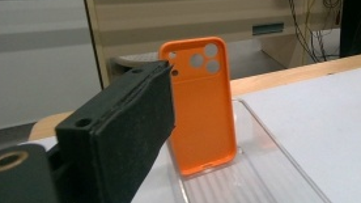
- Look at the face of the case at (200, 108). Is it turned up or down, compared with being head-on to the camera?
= Down.
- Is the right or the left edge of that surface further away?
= The right edge.
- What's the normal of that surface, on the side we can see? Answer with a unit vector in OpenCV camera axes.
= x=0.18, y=0.25, z=-0.95
